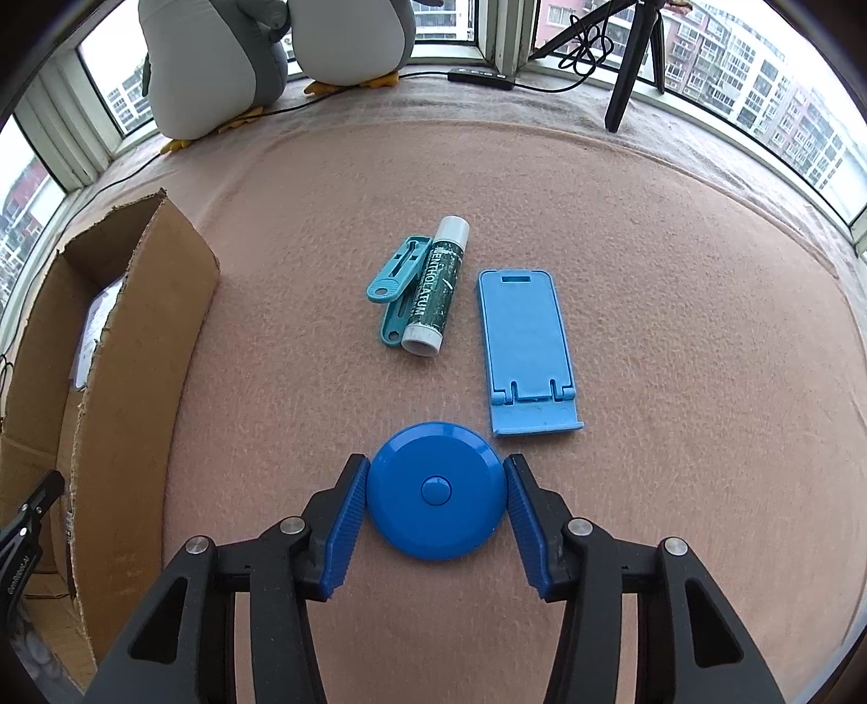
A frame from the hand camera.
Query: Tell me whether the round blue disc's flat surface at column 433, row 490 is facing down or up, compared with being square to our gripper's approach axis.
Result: up
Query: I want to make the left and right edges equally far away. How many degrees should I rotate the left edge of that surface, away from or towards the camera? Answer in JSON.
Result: {"turn": "none", "degrees": 0}
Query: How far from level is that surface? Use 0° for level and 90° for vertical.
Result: 4°
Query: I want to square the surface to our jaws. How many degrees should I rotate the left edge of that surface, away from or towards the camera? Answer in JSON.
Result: {"turn": "none", "degrees": 0}
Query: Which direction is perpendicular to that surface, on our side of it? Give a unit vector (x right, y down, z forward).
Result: [0.00, -0.34, -0.94]
